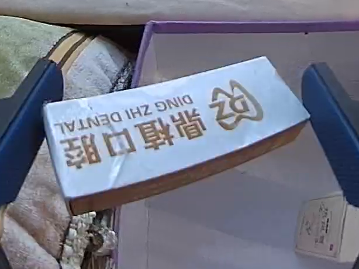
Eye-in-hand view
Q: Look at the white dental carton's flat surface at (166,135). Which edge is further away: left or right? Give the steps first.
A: Normal (right, down, forward): (0.19, -0.49, -0.85)
Result: The right edge.
